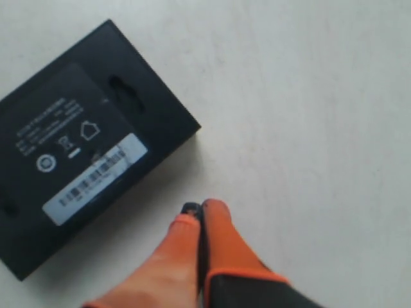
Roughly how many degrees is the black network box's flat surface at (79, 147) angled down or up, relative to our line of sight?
0°
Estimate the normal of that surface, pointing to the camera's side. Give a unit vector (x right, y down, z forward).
(0.17, 0.02, -0.99)
